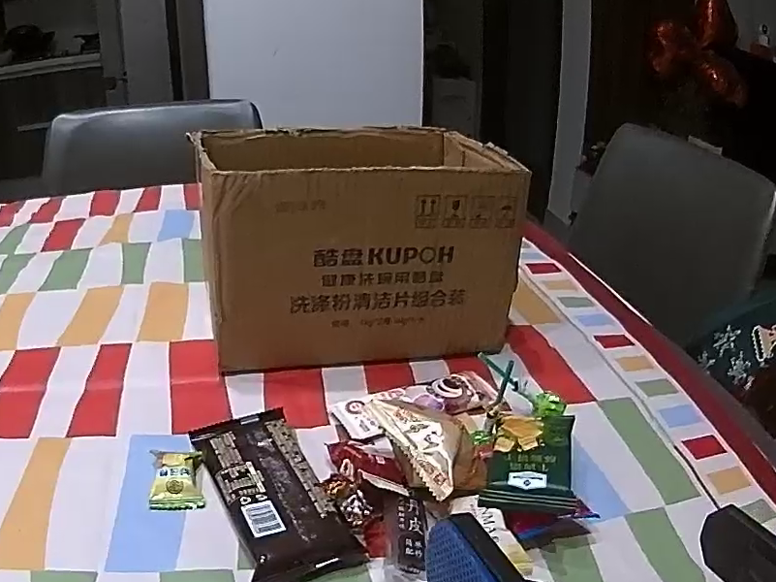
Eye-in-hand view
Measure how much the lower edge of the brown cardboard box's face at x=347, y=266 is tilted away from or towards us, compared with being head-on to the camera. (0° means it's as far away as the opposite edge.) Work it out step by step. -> Normal (right, down, forward): [0.30, 0.45, -0.84]
Result: Away by 25 deg
